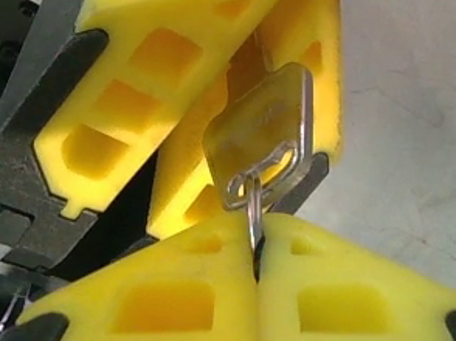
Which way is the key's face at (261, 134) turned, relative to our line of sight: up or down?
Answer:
Up
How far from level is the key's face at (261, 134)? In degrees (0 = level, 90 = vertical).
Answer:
19 degrees
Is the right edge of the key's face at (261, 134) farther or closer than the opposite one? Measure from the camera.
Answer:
Closer
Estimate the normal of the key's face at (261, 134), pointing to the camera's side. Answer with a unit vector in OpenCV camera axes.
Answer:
x=-0.69, y=-0.20, z=-0.70
